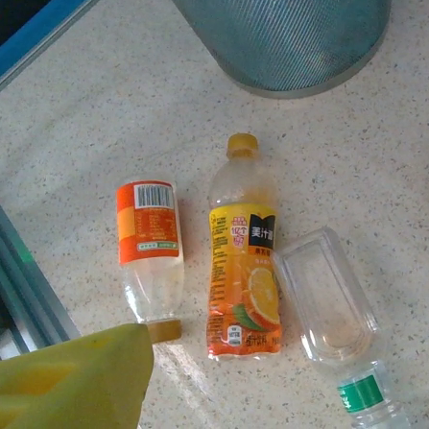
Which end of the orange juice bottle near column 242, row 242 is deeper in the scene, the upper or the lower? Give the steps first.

Ends: lower column 244, row 357; upper column 241, row 133
Axis, upper to lower (right, down, forward): x=-0.02, y=0.92, z=-0.38
Result: upper

